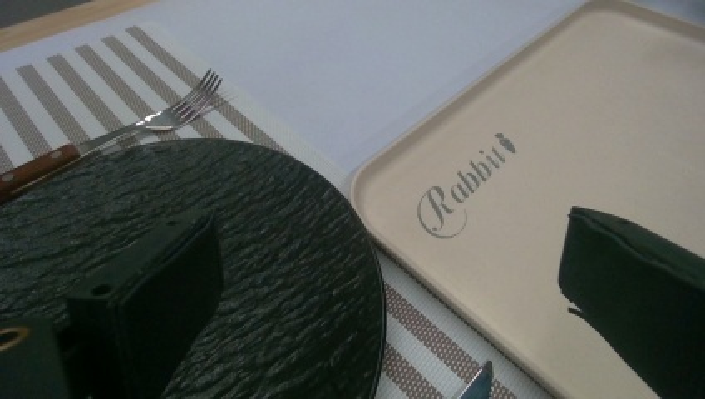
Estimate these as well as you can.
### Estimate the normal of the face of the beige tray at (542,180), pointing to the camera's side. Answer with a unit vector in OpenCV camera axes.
x=0.01, y=-0.59, z=-0.81

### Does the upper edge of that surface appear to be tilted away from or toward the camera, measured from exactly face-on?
Away from the camera.

